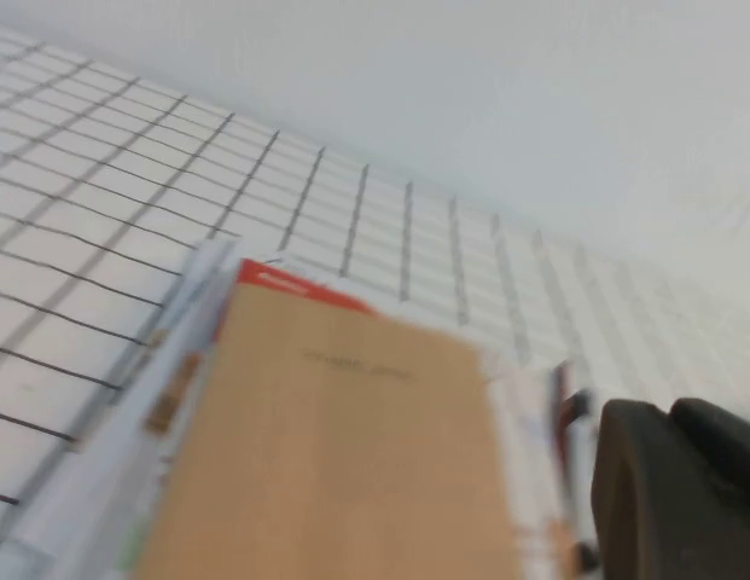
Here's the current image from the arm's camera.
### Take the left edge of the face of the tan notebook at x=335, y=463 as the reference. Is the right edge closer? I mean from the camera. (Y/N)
N

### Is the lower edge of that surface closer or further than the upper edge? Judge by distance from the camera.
Closer

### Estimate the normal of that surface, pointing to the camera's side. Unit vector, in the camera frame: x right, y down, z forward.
[0.33, -0.82, -0.47]

